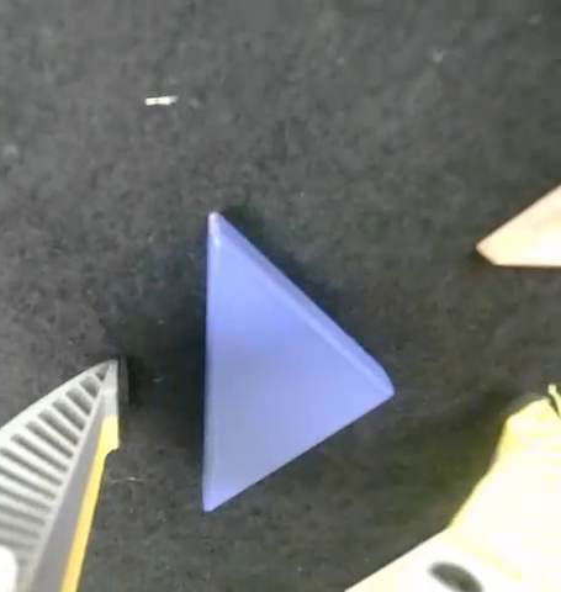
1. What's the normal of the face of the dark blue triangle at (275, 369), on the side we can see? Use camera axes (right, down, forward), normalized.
(0.12, 0.50, -0.86)
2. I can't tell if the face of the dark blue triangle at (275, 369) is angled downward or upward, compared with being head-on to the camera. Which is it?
Down.
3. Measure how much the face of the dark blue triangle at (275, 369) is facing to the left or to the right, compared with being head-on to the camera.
Right by 7 degrees.
